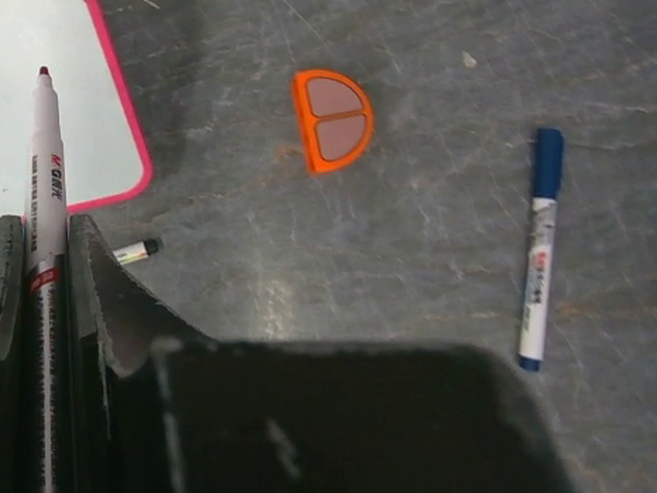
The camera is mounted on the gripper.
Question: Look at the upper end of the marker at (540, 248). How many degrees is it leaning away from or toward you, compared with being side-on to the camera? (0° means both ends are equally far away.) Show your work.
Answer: Ends: upper (551, 128); lower (529, 371)
Axis, lower to upper (right, down, forward): (0.14, -0.99, 0.01)
Result: 3° away

